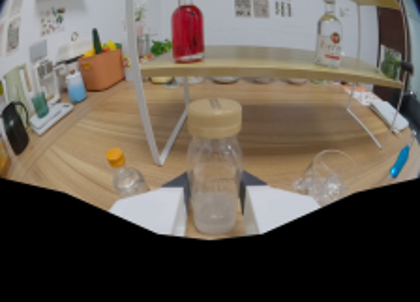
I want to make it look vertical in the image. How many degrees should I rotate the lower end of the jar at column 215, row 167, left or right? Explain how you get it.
Ends: lower column 213, row 233; upper column 216, row 98
Result: turn it right by 1°
